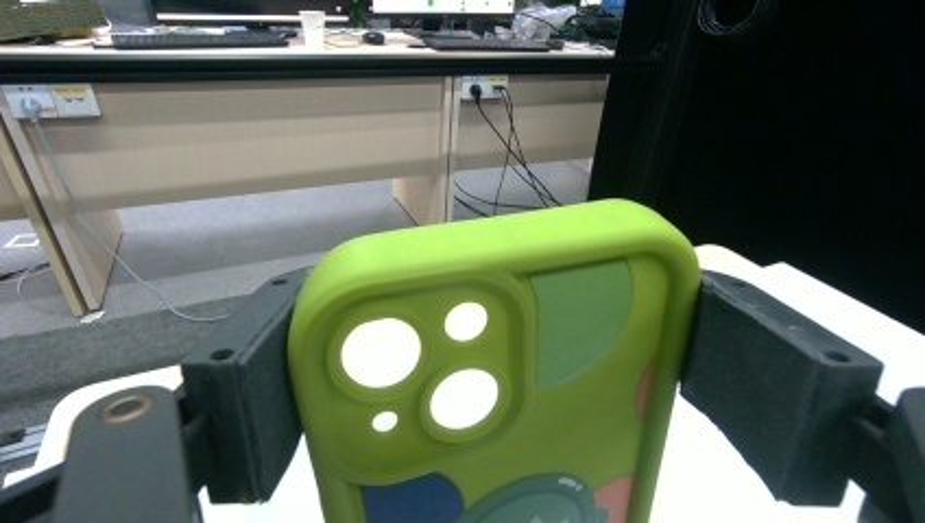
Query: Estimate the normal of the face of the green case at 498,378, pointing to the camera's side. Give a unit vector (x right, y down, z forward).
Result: [0.22, 0.33, -0.92]
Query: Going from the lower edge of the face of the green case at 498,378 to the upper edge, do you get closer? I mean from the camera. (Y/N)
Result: Y
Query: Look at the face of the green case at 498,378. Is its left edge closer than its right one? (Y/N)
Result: Y
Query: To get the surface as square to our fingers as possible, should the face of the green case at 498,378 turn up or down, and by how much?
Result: Turn it 1° up
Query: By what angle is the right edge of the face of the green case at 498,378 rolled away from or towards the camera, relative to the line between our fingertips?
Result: 12° away
